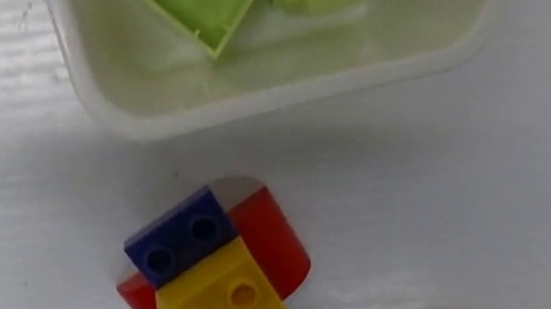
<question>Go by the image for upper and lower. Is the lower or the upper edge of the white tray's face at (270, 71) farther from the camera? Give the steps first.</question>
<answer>Normal (right, down, forward): [-0.14, -0.93, -0.34]
Result: upper</answer>
